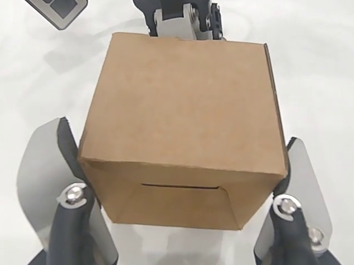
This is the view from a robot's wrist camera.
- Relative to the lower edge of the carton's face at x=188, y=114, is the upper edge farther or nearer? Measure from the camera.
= farther
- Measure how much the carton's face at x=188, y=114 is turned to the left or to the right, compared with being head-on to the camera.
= right by 3 degrees
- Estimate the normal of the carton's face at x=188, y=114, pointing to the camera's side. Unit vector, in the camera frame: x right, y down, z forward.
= (0.00, -0.54, -0.84)
